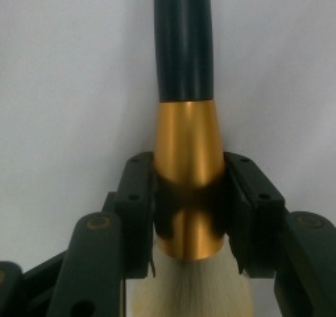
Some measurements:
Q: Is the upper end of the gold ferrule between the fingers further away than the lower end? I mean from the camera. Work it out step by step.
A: Ends: upper (191,101); lower (187,259)
Axis, lower to upper (right, down, forward): (0.01, -0.99, -0.10)
Result: no
